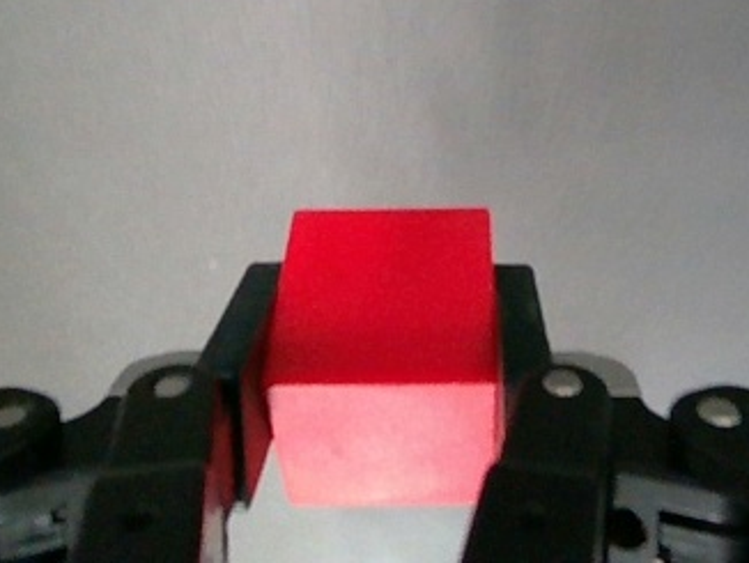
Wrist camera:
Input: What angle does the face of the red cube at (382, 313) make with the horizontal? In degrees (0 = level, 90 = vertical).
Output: 86°
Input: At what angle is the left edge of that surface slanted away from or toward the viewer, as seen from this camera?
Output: 4° away
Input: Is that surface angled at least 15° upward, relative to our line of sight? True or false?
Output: True
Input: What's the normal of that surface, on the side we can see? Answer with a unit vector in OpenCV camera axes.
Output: (-0.06, -0.57, -0.82)
